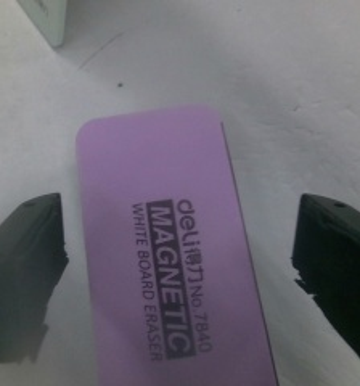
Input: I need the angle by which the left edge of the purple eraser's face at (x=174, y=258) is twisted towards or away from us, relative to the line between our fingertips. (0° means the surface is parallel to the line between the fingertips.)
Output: 3° away
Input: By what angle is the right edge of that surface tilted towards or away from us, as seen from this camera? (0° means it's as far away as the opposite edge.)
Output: 2° away
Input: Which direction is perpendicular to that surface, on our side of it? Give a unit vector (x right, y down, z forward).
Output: (0.04, -0.26, -0.97)
